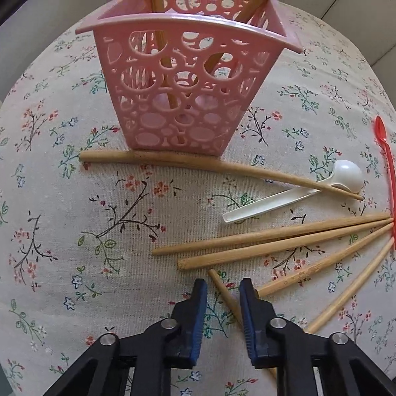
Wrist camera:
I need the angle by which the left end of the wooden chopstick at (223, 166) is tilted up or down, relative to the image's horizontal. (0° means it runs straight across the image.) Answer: Up by 9°
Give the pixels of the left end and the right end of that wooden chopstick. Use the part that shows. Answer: (79, 156) and (364, 199)
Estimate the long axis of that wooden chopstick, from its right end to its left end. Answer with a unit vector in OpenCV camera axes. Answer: [-0.99, -0.12, -0.05]
